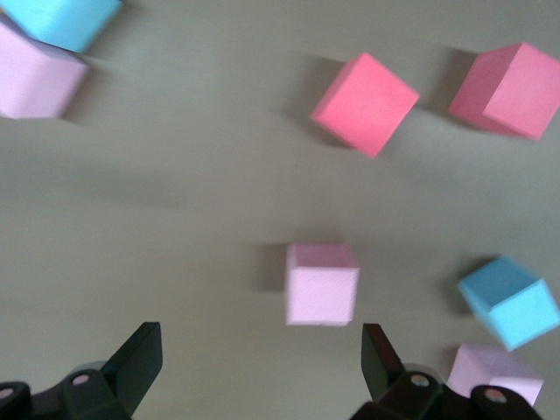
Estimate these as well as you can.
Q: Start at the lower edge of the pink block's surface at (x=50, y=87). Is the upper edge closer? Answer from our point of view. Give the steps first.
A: Normal (right, down, forward): x=0.80, y=0.58, z=0.14
Result: yes
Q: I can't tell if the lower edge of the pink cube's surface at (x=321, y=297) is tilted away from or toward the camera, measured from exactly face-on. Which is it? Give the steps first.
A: Normal (right, down, forward): x=0.05, y=0.28, z=-0.96
Result: away from the camera
